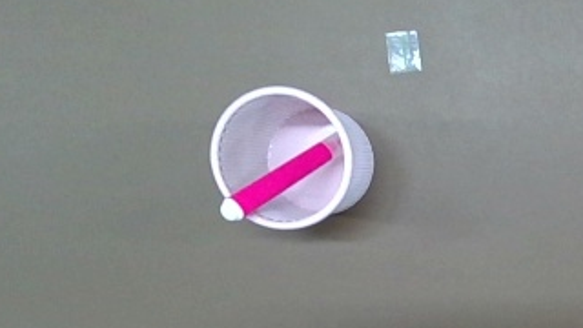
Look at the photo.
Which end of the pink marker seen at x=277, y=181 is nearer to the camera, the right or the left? Left.
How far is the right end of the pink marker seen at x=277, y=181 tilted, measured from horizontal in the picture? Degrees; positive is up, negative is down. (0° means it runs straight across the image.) 33
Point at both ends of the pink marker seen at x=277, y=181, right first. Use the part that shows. x=329, y=148 and x=223, y=216
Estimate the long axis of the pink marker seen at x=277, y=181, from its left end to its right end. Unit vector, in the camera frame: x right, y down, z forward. (0.64, -0.43, 0.64)
